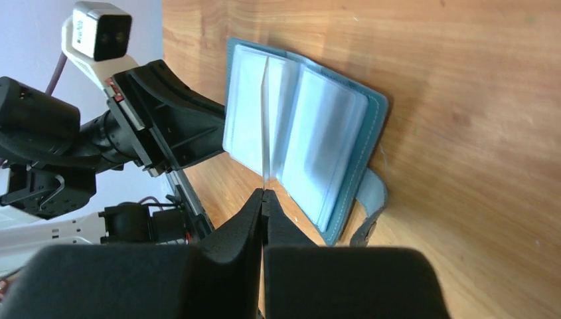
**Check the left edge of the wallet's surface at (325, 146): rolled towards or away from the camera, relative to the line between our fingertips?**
away from the camera

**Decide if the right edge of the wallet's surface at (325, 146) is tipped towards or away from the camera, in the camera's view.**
towards the camera

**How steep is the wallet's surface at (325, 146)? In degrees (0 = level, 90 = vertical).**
2°

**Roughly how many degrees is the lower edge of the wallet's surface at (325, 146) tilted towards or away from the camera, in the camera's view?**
6° away from the camera

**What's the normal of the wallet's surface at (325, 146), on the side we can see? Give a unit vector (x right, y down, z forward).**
[-0.83, 0.09, -0.54]

